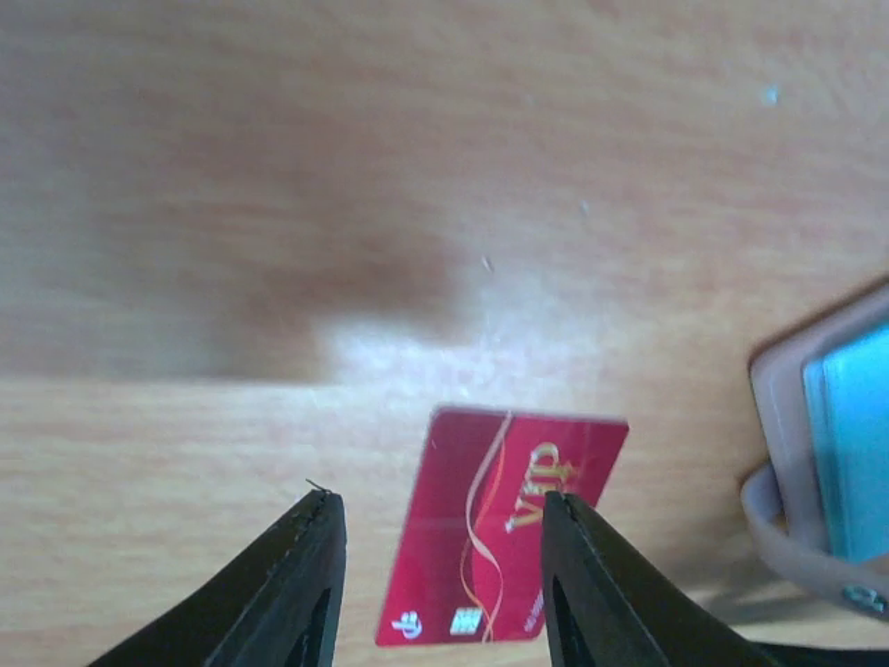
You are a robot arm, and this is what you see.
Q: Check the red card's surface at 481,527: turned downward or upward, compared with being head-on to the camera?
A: down
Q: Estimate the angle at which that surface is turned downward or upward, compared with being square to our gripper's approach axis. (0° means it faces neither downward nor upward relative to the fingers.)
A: 0°
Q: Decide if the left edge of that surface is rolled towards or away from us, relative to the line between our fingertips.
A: towards
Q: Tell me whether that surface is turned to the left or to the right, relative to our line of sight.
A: right
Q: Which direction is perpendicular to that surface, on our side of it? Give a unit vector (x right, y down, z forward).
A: [0.21, 0.44, -0.87]
